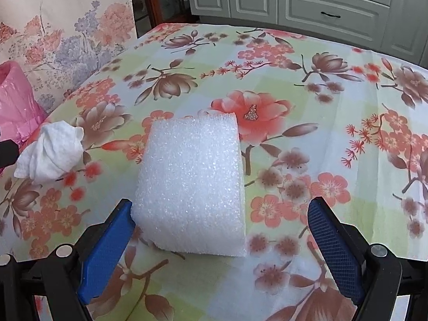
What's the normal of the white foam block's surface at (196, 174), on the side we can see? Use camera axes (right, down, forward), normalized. x=-0.10, y=-0.57, z=-0.82
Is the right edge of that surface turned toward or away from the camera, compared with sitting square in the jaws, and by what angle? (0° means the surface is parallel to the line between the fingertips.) Toward by 4 deg
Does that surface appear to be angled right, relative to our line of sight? No
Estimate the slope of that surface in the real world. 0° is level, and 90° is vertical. 3 deg
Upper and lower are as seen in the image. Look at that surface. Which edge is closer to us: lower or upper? Lower
